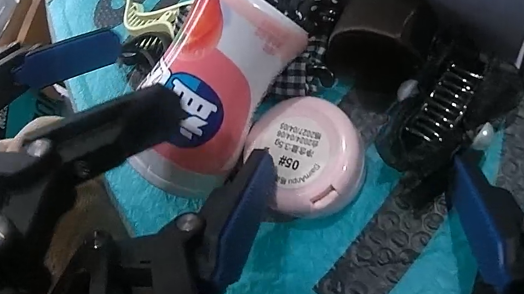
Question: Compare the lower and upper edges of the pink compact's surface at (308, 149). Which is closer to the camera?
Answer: lower

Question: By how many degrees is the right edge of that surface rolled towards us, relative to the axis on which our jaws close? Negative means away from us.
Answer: 7

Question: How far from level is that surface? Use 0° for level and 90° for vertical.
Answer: 6 deg

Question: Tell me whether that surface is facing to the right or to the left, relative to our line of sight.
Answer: left

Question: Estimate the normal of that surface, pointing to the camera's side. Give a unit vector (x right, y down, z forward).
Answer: (-0.37, -0.32, -0.87)

